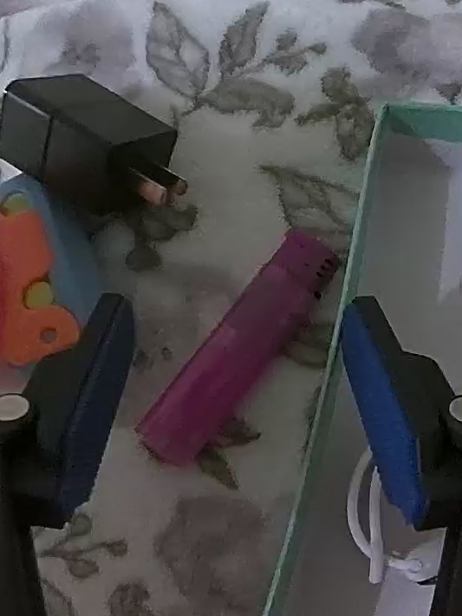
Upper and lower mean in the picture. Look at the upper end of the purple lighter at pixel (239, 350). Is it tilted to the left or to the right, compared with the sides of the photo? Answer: Right.
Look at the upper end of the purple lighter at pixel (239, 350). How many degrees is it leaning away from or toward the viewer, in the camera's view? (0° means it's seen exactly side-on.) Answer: Away by 3 degrees.
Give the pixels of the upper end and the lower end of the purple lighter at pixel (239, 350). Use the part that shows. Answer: (320, 241) and (155, 454)
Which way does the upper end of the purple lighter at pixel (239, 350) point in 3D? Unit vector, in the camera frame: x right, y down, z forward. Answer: (0.61, -0.79, 0.10)
